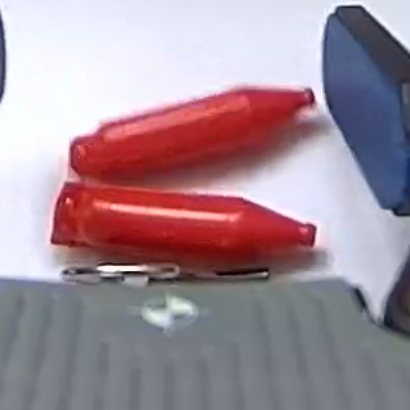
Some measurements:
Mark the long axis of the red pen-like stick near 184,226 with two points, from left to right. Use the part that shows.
54,210 and 315,236

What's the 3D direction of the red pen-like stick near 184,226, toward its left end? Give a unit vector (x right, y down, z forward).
[-0.98, -0.09, 0.19]

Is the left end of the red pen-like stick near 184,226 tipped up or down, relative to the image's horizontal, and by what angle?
up by 6 degrees

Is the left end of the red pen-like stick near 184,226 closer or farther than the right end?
farther

